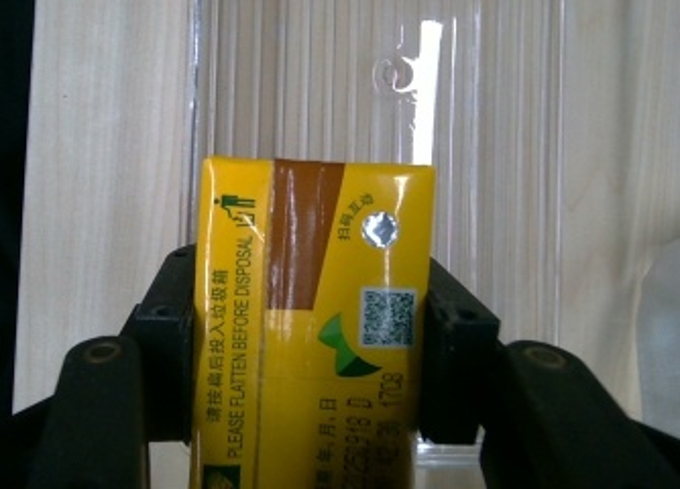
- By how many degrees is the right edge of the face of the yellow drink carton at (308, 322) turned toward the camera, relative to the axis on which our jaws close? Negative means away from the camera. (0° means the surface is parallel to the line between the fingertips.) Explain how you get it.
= Normal (right, down, forward): [0.20, 0.02, -0.98]
Line between the fingertips: [0.98, 0.01, 0.20]
Result: 0
